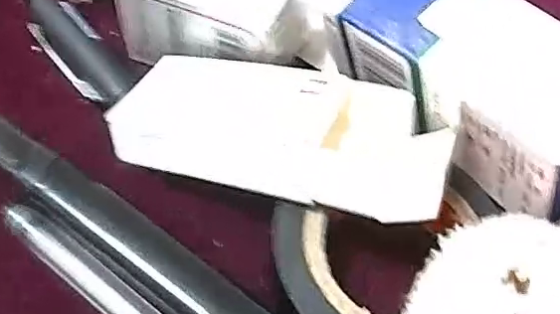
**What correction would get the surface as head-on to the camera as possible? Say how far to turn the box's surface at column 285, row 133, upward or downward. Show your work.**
Normal (right, down, forward): x=-0.11, y=-0.60, z=-0.79
Result: Turn it 39° downward

